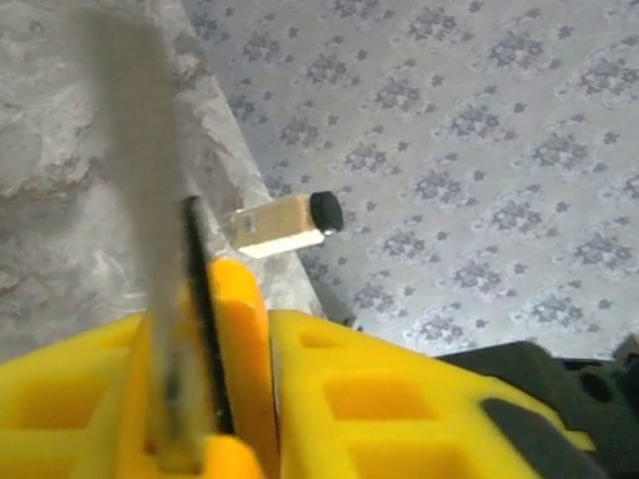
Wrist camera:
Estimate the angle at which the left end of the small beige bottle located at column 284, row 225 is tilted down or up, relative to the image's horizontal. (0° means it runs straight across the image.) Down by 14°.
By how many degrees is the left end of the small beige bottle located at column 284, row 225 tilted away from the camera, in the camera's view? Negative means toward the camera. 29
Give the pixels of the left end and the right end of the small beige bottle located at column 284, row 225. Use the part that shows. column 227, row 239 and column 342, row 210
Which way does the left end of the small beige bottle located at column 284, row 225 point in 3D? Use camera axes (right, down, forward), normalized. [-0.87, 0.21, 0.44]
